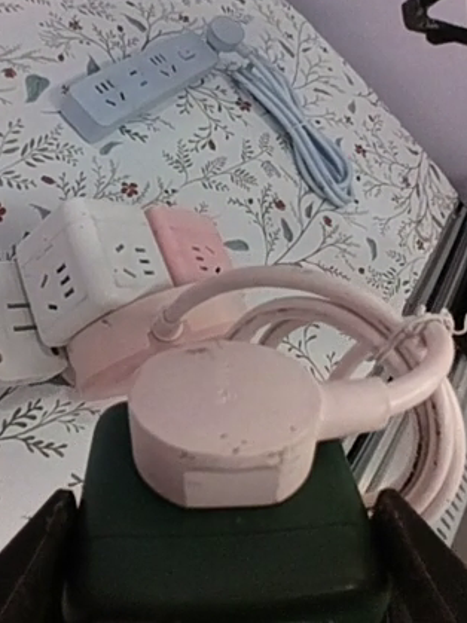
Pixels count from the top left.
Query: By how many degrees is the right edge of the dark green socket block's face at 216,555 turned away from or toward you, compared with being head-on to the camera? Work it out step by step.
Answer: Normal (right, down, forward): x=0.05, y=-0.77, z=-0.64
Result: 2° away from me
